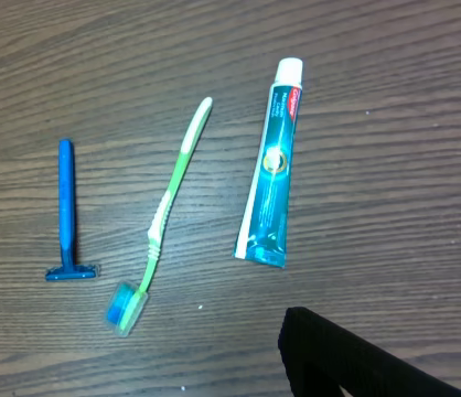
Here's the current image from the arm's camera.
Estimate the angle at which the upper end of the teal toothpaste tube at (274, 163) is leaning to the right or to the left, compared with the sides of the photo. right by 9°
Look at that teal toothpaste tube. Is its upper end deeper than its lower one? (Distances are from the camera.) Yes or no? yes
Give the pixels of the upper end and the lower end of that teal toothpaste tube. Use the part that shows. (291, 57) and (257, 262)
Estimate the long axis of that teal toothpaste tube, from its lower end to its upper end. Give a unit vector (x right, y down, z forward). (0.16, -0.98, 0.11)
